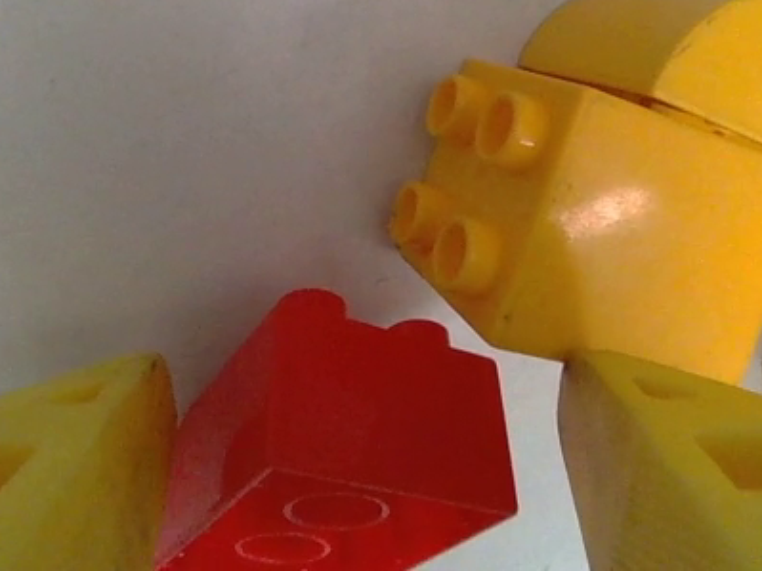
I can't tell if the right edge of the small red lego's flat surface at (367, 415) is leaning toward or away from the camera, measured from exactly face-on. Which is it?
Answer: away from the camera
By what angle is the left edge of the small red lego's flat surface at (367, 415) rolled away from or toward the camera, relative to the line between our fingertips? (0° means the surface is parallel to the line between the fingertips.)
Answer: 19 degrees toward the camera
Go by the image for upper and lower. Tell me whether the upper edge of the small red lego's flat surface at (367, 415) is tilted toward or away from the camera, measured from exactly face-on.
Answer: away from the camera
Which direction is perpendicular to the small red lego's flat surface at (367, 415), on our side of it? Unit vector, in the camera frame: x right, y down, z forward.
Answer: [0.33, -0.55, -0.77]
